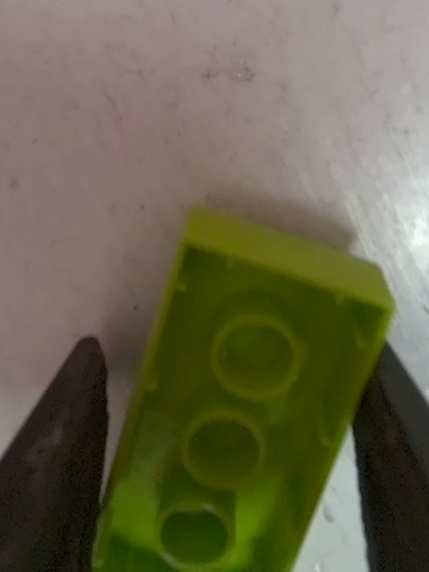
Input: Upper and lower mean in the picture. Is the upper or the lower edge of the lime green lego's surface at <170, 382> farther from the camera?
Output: lower
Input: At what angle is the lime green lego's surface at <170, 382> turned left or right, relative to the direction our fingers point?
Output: 5 degrees left
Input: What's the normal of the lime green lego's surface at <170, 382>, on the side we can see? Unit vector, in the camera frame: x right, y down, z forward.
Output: (-0.08, 0.50, -0.86)
